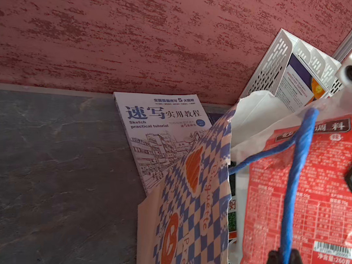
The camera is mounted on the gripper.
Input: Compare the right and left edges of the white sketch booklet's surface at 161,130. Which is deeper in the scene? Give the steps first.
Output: Normal (right, down, forward): [0.26, -0.65, -0.72]
Result: the right edge
